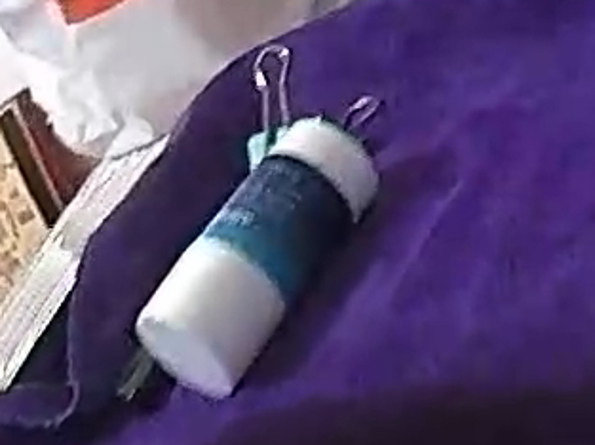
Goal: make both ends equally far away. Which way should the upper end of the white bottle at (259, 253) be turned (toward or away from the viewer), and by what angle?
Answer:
turn it toward the viewer by 23 degrees
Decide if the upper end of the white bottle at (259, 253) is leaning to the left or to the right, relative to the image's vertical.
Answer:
right
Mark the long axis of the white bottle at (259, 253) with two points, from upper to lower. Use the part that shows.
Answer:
(355, 137) and (169, 375)
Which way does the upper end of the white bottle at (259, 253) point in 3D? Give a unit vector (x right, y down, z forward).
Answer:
[0.58, -0.70, 0.42]
